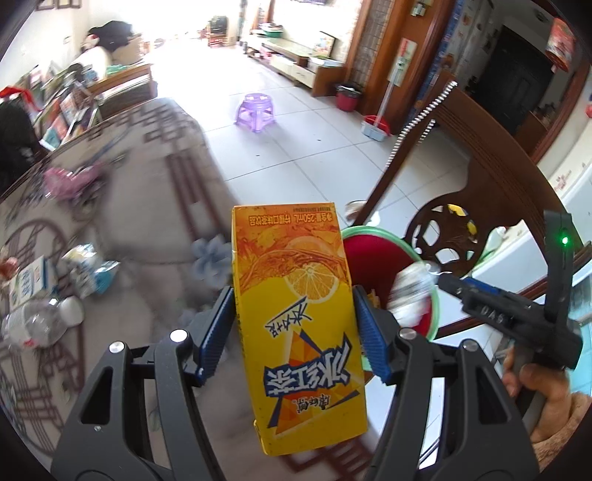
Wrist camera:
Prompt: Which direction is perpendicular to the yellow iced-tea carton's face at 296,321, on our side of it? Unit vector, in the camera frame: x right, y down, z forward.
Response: x=0.17, y=-0.34, z=-0.92

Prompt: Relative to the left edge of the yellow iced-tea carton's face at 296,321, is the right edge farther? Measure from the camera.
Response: Yes.

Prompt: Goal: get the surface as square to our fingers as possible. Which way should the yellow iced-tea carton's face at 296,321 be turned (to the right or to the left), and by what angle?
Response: Turn it 11° left.

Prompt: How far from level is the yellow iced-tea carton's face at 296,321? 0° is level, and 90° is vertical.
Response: 10°.

